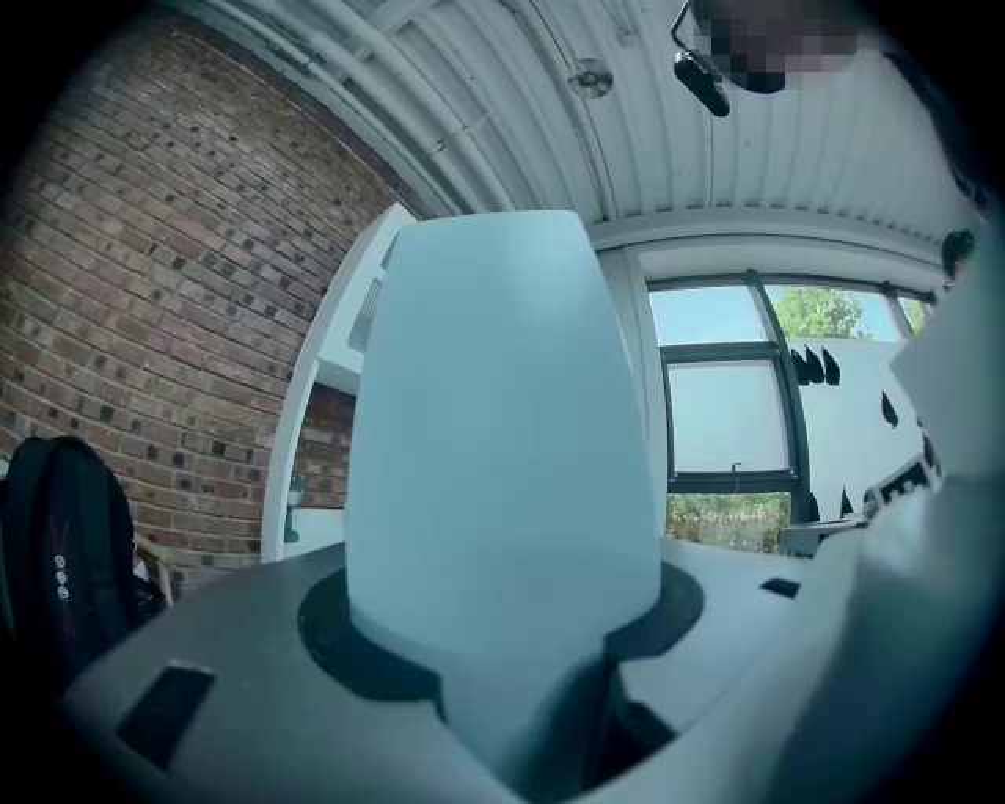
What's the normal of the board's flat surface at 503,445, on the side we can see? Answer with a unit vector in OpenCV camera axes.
x=-0.04, y=-0.32, z=-0.95
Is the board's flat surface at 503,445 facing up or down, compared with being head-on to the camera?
up
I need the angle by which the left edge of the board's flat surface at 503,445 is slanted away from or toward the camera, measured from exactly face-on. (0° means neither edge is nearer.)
away from the camera by 2°
